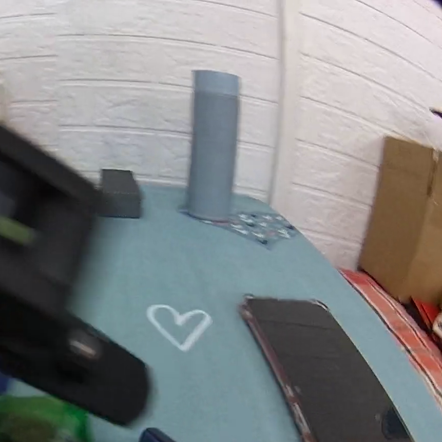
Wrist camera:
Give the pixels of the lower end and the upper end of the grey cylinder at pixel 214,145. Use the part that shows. 205,219 and 219,71
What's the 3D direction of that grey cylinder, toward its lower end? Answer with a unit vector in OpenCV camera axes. (-0.19, 0.95, 0.25)
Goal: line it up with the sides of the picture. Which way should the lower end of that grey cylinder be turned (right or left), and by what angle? Turn it right by 6°.
